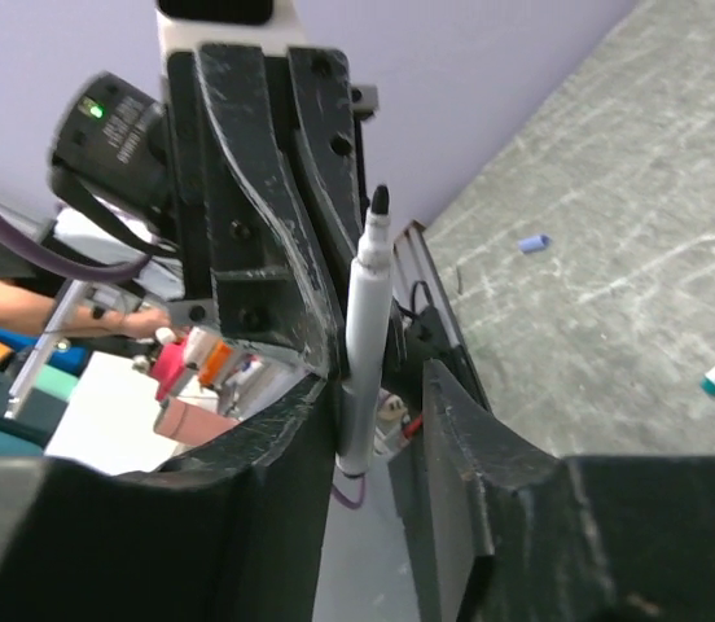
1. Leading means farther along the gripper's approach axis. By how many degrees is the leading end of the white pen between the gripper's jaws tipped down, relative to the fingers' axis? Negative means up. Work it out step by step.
Ends: upper (x=379, y=185); lower (x=353, y=476)
Axis, lower to upper (right, down, forward): (0.07, -0.86, -0.51)
Fingers: (0.06, -0.77, 0.63)
Result: -70
